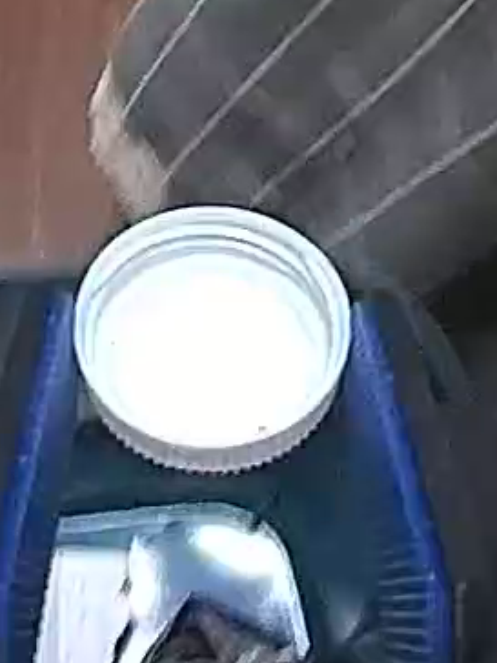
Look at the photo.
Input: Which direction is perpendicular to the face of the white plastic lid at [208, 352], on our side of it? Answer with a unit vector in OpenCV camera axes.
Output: x=0.10, y=-0.23, z=-0.97
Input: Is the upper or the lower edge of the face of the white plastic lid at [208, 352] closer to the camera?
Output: lower
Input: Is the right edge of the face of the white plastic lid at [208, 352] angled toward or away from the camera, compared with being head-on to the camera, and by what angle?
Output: away by 4 degrees
